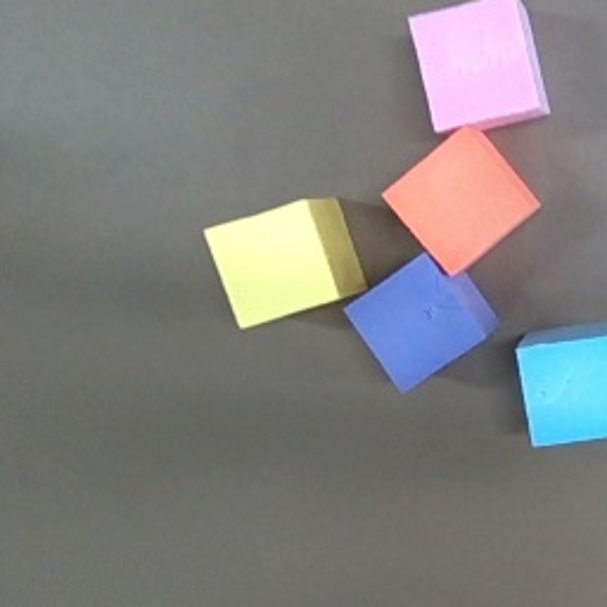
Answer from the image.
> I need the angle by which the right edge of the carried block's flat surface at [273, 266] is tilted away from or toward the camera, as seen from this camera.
20 deg toward.
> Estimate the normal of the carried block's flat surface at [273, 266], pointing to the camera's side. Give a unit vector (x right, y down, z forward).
[-0.31, 0.15, -0.94]
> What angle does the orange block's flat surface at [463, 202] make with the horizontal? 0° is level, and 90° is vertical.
1 deg.
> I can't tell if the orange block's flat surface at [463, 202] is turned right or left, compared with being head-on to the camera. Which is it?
Left.
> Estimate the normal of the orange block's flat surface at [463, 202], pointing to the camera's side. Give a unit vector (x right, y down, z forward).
[-0.36, 0.13, -0.92]
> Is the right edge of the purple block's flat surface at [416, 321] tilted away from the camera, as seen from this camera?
No.
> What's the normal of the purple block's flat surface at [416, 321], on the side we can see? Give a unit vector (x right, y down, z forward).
[-0.35, 0.14, -0.92]
